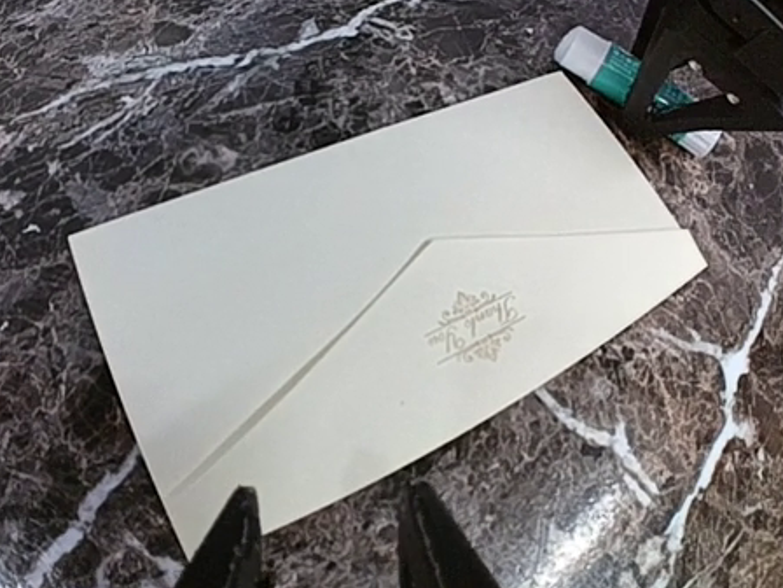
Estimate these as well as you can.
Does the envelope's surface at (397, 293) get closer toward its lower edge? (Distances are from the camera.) yes
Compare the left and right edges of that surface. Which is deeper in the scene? the right edge
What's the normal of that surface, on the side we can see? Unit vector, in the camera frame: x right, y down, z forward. [0.22, -0.37, -0.90]
